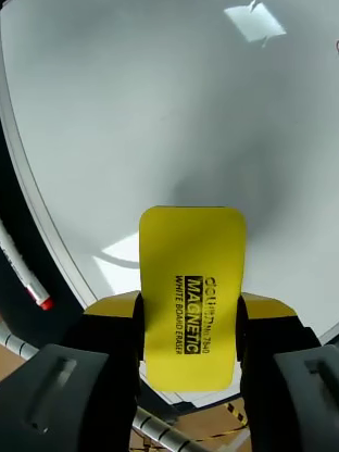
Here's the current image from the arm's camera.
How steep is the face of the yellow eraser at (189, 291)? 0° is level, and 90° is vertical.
6 degrees.
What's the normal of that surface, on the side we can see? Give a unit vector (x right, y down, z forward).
(-0.07, 0.04, -1.00)
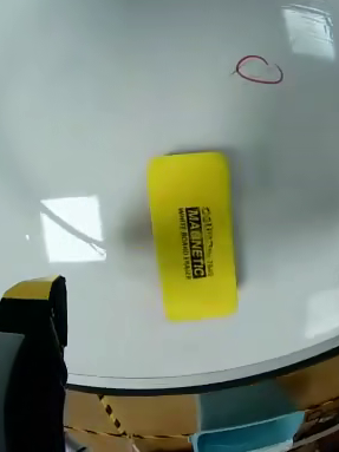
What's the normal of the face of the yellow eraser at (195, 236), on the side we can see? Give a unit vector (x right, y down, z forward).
(-0.02, 0.19, -0.98)
